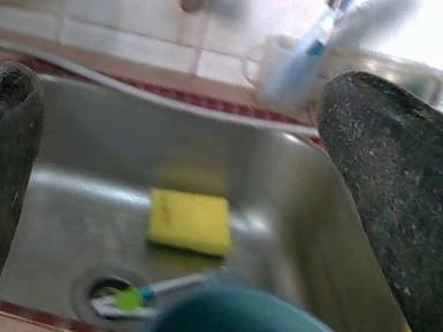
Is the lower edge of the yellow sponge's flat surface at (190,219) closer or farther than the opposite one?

closer

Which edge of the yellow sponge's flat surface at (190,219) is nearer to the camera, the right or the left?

the left edge

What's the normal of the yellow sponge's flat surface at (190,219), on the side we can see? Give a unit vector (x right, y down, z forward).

[0.27, -0.63, -0.73]

